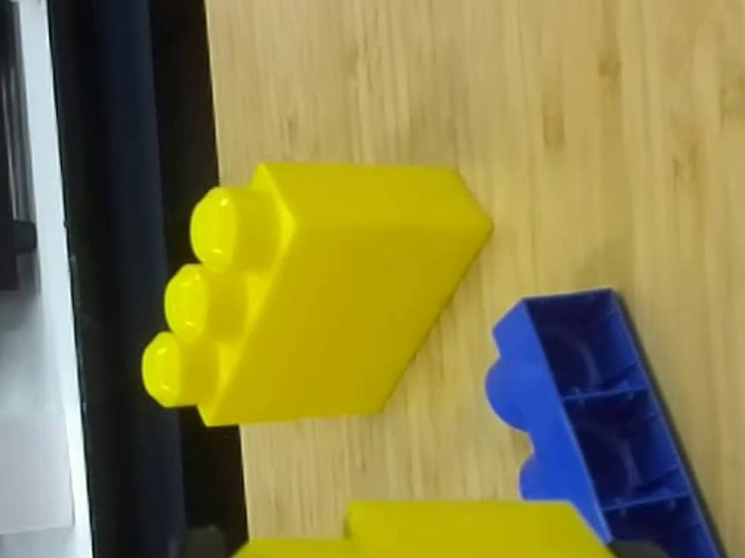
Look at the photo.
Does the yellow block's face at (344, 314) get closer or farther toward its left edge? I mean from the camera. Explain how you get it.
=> Normal (right, down, forward): [0.42, 0.67, -0.60]
Result: closer
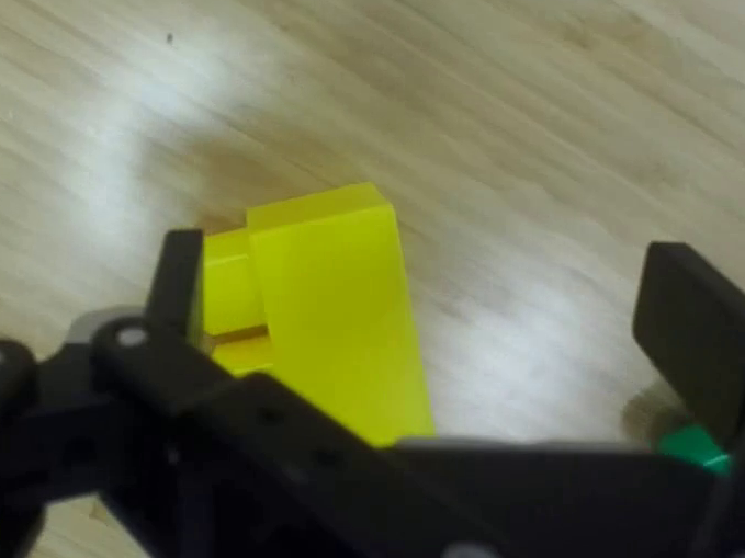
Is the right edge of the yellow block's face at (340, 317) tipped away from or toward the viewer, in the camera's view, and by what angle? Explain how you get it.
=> Normal (right, down, forward): [0.16, 0.29, -0.94]
Result: 7° away from the viewer
